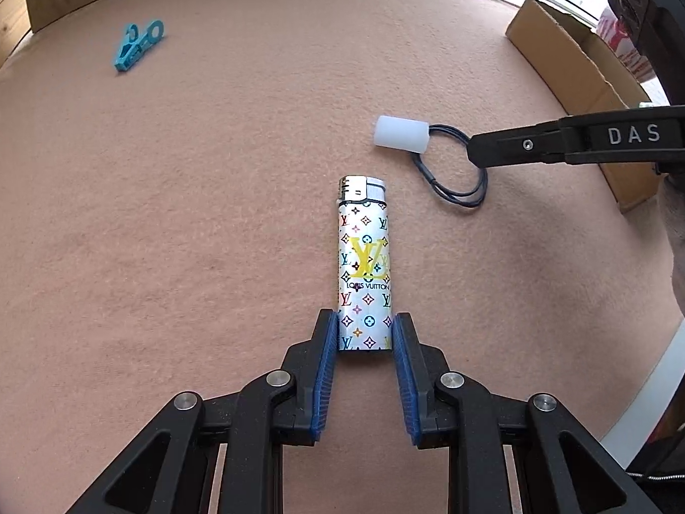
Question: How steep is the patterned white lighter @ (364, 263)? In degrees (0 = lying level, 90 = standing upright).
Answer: 8 degrees

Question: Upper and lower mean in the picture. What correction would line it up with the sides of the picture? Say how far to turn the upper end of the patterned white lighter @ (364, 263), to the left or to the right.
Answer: Turn it to the right by 3 degrees

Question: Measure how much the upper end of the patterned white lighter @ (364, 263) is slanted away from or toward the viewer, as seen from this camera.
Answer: Away from the viewer by 26 degrees

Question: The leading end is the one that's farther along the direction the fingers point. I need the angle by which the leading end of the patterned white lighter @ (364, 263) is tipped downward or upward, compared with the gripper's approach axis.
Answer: Upward by 46 degrees

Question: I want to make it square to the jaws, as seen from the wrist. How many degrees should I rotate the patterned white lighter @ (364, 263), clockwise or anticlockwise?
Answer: Turn it clockwise by 4 degrees

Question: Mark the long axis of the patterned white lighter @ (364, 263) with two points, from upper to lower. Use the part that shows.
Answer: (360, 175) and (368, 350)

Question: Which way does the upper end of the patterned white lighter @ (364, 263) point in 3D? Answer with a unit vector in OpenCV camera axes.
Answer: (-0.01, -0.91, 0.42)

